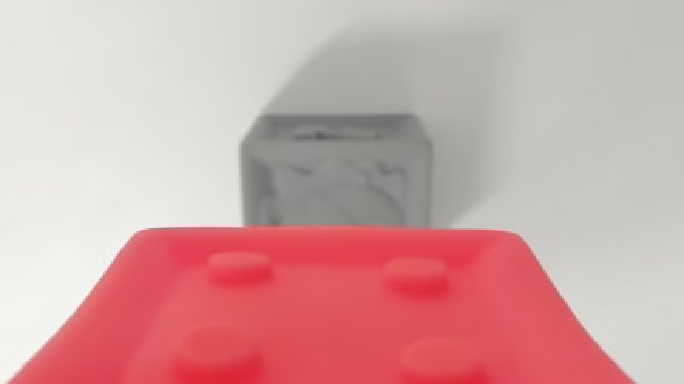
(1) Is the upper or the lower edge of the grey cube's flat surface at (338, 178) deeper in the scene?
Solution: Lower
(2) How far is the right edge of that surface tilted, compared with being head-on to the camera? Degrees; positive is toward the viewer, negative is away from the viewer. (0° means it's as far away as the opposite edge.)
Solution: 1
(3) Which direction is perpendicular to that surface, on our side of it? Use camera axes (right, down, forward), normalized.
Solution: [-0.01, 0.24, -0.97]
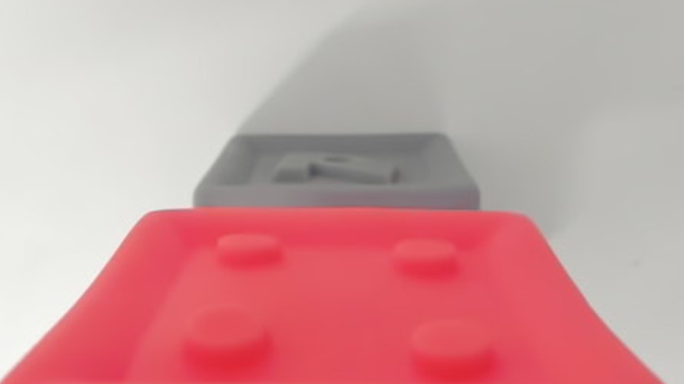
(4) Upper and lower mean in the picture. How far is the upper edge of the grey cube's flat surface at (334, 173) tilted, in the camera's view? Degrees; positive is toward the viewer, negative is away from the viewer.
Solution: -77
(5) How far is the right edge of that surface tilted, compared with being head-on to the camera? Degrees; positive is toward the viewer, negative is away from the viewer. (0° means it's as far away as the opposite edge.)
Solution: 3
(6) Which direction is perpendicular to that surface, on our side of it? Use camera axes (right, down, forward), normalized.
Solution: [-0.01, -0.97, -0.25]
